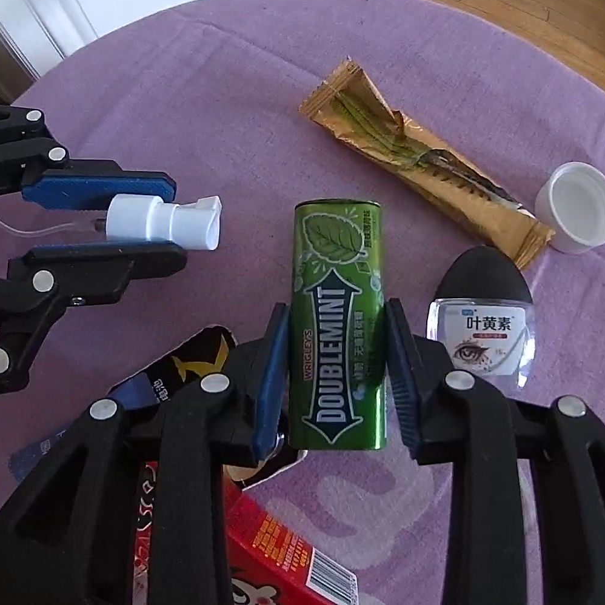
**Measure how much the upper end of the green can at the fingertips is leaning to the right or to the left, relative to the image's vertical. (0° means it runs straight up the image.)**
right by 1 degree

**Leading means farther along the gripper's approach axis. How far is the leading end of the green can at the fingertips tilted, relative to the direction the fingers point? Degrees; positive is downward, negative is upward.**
-55

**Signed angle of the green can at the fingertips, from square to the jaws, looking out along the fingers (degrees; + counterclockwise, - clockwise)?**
-1

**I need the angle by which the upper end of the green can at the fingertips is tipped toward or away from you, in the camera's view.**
away by 5 degrees

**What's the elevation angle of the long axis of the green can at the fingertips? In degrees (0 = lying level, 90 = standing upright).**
1 degree

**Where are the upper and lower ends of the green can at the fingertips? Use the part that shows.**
[338, 199] and [336, 450]

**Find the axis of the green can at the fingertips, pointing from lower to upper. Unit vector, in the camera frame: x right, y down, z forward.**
x=0.03, y=-0.99, z=0.13

